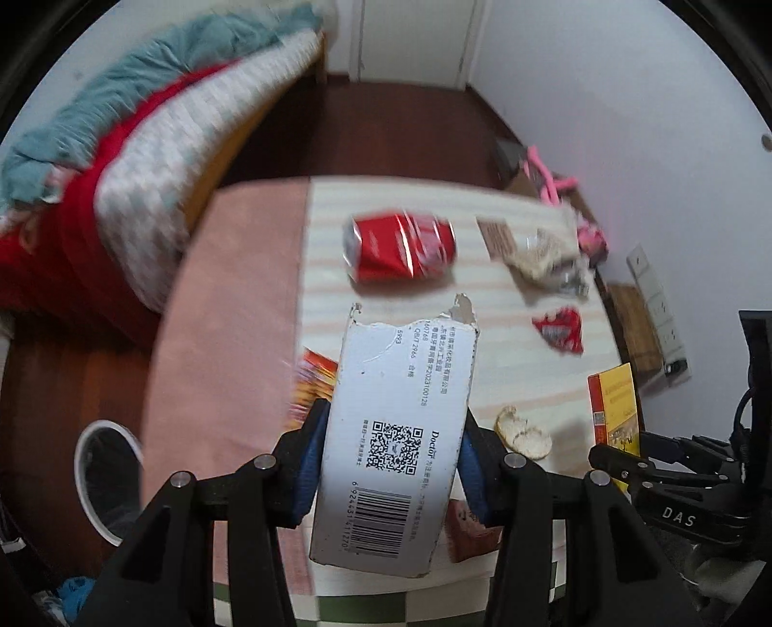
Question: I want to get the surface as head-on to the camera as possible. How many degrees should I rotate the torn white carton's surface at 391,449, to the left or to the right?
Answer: 0°.

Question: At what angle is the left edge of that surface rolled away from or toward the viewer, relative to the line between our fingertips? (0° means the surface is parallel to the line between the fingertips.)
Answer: Away from the viewer by 1°.

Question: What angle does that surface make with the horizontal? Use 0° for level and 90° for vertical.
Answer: 15°.

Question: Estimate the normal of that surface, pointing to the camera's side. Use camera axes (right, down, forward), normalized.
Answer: x=-0.02, y=-0.26, z=-0.97

